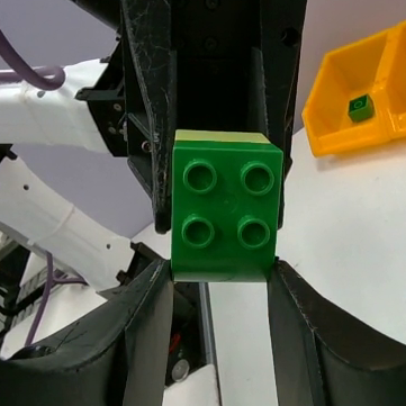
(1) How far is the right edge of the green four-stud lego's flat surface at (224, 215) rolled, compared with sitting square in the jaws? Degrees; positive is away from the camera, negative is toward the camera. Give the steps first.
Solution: Normal (right, down, forward): [0.01, 0.25, -0.97]
Line between the fingertips: [1.00, -0.01, -0.06]
Result: 4
